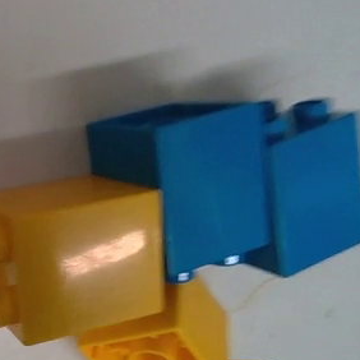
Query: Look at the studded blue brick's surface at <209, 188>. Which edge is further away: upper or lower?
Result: lower
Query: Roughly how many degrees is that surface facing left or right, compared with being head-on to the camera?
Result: 43 degrees right
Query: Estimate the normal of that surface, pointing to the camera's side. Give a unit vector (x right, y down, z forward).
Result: x=0.63, y=0.14, z=-0.76
